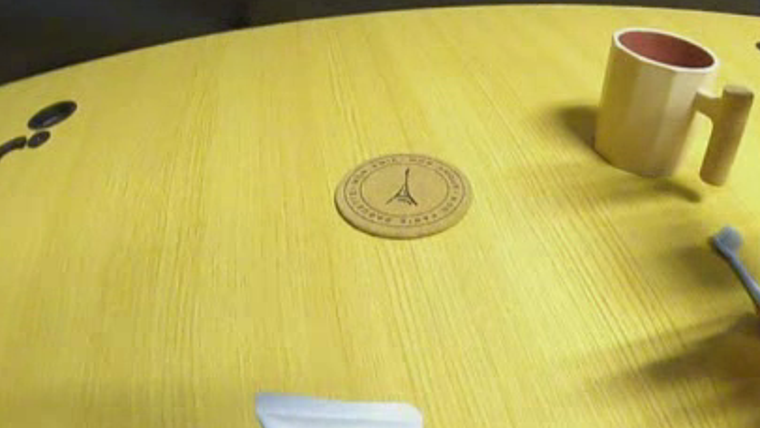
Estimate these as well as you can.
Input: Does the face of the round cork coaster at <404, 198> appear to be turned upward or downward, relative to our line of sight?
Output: upward
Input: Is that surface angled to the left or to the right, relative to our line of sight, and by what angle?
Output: 1 deg to the left
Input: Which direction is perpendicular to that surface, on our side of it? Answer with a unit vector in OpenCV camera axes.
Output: [-0.04, -0.75, -0.66]
